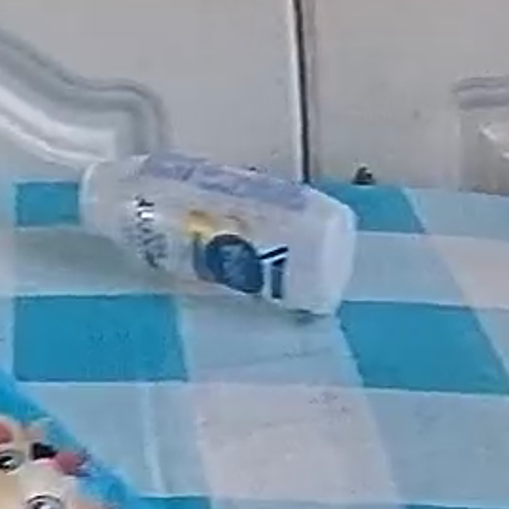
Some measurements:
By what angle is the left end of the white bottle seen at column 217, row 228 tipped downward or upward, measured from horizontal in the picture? Up by 17°.
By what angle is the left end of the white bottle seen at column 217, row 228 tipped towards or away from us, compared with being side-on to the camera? Away by 20°.
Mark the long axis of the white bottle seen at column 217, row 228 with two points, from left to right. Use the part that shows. column 81, row 189 and column 350, row 271
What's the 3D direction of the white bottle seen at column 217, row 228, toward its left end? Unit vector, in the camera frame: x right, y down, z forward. x=-0.92, y=-0.25, z=0.30
